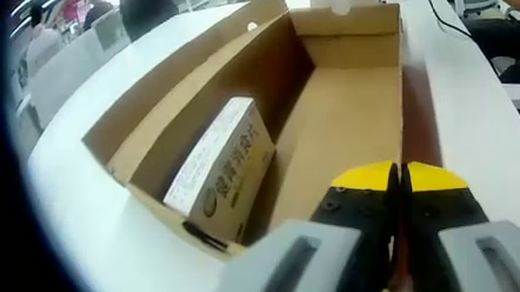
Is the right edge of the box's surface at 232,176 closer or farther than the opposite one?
Farther
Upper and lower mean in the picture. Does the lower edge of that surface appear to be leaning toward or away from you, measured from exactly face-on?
Away from me
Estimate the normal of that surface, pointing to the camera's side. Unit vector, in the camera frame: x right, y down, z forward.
(0.86, 0.08, -0.50)
